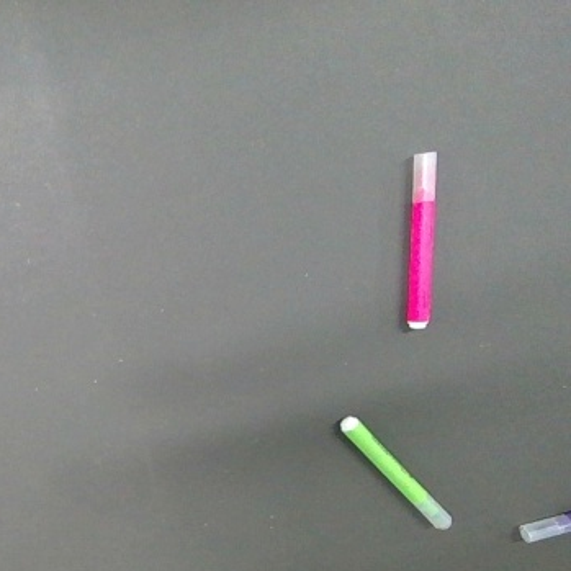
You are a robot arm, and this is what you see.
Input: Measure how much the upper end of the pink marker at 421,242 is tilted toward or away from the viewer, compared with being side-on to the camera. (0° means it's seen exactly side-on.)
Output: toward by 4 degrees
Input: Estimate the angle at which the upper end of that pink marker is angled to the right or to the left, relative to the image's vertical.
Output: right by 3 degrees
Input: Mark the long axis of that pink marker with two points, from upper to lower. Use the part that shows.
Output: 425,152 and 417,328
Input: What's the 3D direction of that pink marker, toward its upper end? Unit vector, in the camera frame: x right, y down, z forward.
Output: (-0.04, -0.99, -0.11)
